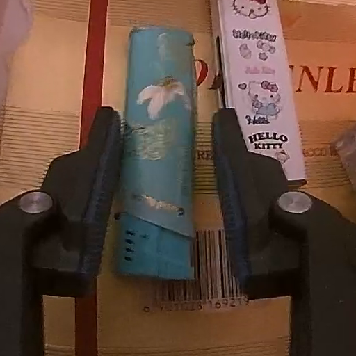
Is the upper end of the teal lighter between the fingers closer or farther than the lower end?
farther
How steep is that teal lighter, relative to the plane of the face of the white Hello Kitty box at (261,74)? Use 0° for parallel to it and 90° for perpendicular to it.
0°
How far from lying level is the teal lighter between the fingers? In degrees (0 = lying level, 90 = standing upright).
0°
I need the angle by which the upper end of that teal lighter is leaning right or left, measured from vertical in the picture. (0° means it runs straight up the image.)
3° right
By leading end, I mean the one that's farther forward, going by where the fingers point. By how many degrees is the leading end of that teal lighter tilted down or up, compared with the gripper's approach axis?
39° up
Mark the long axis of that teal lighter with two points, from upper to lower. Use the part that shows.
(164,27) and (150,278)
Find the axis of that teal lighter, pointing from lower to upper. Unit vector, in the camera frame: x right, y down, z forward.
[0.03, -0.97, 0.22]
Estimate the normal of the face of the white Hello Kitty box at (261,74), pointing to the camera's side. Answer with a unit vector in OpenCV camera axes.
[0.23, -0.21, -0.95]
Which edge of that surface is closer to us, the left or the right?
the left edge
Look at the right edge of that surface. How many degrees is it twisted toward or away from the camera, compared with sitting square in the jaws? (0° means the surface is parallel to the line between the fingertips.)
11° away from the camera
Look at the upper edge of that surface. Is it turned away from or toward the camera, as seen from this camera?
away from the camera
